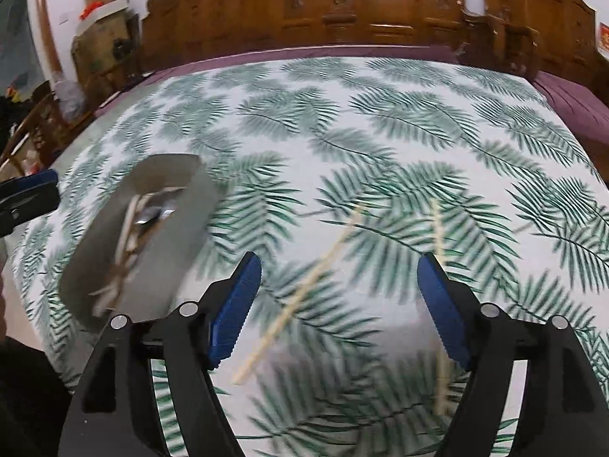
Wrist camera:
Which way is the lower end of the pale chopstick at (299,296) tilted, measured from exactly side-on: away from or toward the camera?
toward
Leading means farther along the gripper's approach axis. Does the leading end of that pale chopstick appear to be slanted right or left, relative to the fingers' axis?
right
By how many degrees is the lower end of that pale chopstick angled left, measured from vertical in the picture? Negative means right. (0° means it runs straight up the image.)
36
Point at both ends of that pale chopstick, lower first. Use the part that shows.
(234,383) and (363,206)
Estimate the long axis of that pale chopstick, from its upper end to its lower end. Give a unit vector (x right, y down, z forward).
x=-0.58, y=0.70, z=-0.41
